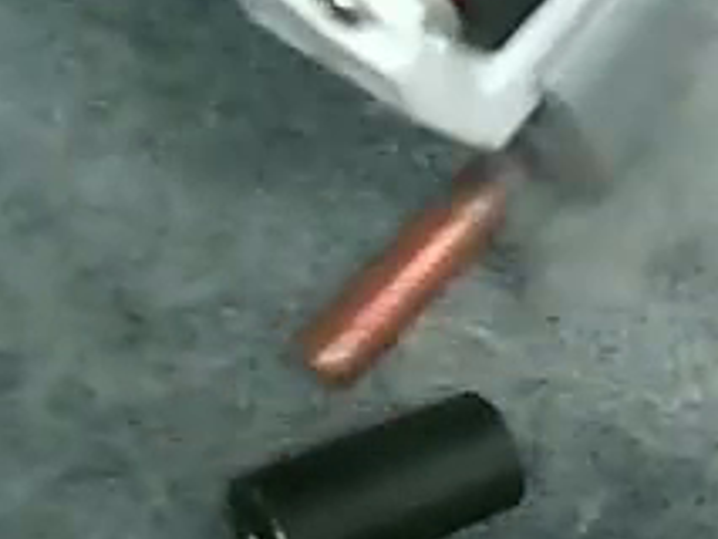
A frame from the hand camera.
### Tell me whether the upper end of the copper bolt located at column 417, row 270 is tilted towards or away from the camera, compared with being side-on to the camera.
Away from the camera.

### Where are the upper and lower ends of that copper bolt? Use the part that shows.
column 511, row 166 and column 319, row 378

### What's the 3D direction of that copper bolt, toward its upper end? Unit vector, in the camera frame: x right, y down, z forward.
[0.62, -0.72, 0.30]

